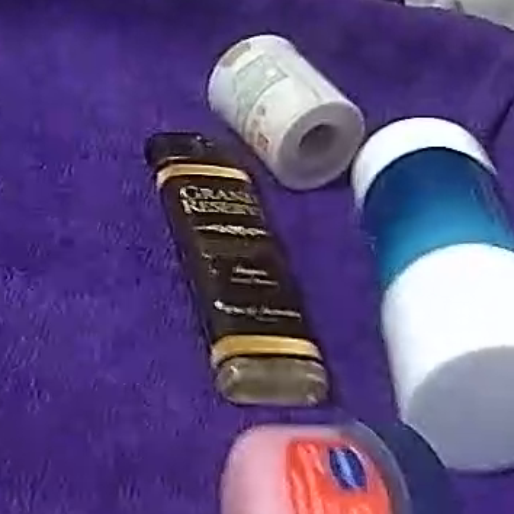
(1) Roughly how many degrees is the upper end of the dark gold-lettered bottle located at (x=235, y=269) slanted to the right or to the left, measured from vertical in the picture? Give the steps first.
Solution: Ends: upper (x=185, y=124); lower (x=279, y=416)
Result: 18° to the left
